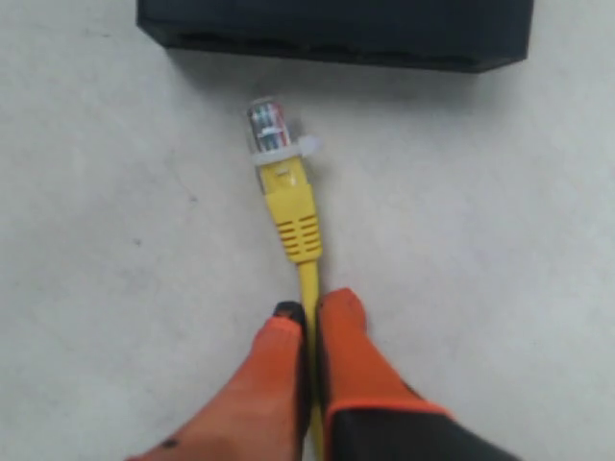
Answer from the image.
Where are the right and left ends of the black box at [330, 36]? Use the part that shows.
[528, 41] and [138, 30]

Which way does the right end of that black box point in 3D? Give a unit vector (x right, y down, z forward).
[1.00, 0.02, 0.02]

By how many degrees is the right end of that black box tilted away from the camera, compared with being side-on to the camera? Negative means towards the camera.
3

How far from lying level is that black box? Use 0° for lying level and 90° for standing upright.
4 degrees

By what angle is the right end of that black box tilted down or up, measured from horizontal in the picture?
2 degrees down

